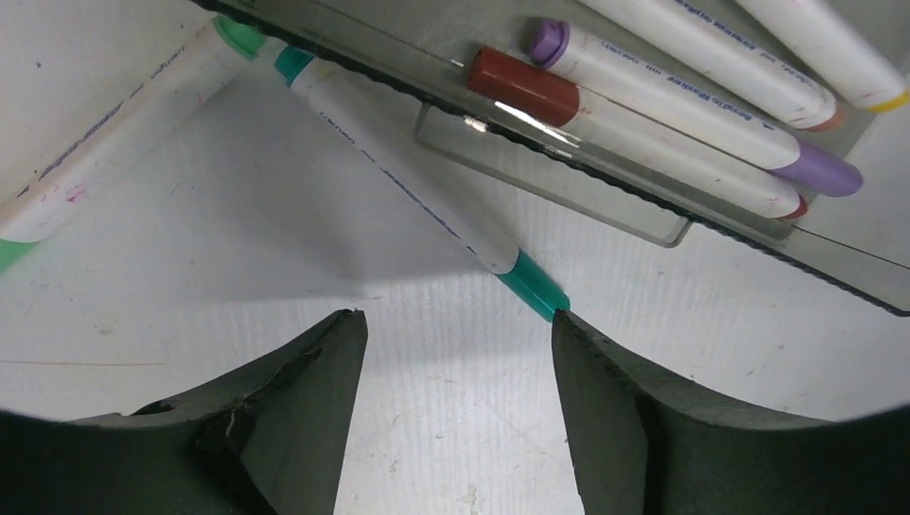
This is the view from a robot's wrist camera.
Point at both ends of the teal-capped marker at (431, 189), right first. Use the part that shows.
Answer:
(564, 313) and (283, 50)
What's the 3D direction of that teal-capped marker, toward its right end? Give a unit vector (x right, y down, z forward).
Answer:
[0.70, 0.63, 0.33]
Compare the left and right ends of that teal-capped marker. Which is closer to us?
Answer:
left
